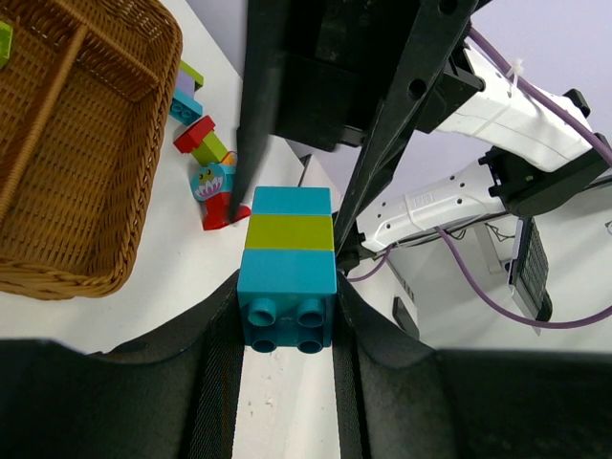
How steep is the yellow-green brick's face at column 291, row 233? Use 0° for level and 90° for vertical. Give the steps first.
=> Normal (right, down, forward): (0.03, -0.75, -0.66)
Up: (0.83, -0.30, -0.47)
Result: 56°
